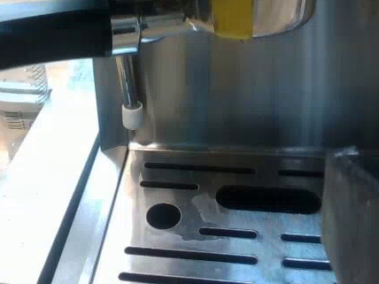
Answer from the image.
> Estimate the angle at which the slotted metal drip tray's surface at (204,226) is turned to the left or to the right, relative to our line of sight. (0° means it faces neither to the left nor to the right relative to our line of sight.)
1° to the left
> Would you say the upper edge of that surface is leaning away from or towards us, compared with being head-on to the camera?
away from us
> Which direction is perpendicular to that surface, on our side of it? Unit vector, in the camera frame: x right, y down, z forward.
(-0.04, -0.77, -0.64)
